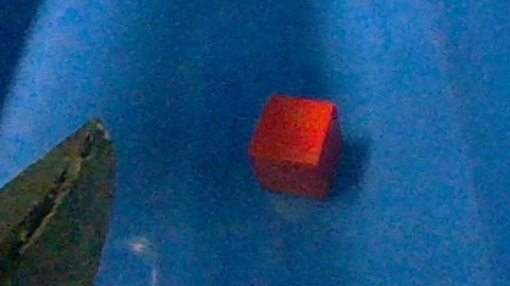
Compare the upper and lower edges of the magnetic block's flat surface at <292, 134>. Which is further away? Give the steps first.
Normal (right, down, forward): x=-0.21, y=-0.45, z=-0.87
Result: the upper edge
